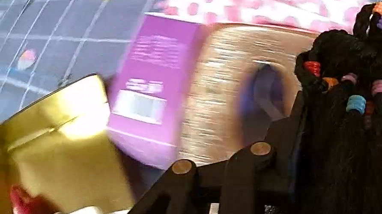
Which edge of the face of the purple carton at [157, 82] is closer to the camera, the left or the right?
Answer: right
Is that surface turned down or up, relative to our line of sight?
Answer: up
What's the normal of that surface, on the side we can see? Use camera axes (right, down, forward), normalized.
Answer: (-0.09, -0.42, -0.90)
